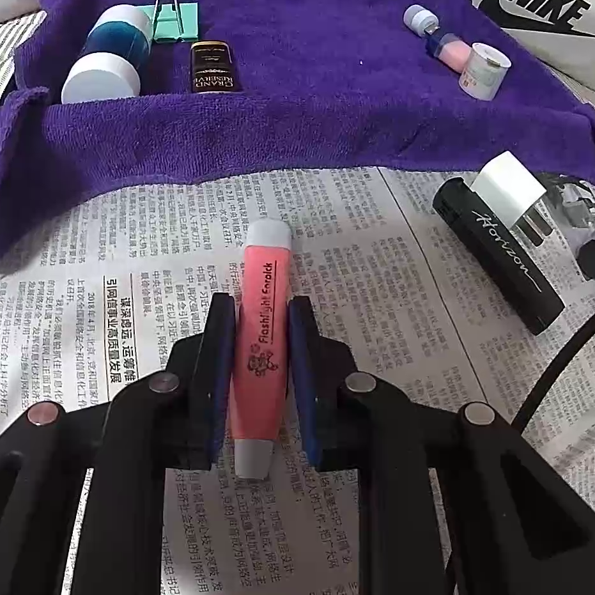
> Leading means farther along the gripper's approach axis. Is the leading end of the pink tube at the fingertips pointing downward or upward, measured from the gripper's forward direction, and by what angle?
43 degrees up
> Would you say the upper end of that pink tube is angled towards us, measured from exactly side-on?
No
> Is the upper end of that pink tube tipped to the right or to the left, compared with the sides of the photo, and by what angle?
3 degrees right
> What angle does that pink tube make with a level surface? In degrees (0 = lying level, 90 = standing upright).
9 degrees
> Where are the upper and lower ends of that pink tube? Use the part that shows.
(267, 219) and (254, 479)
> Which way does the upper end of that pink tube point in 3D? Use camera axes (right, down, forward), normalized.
x=0.01, y=-0.95, z=0.32
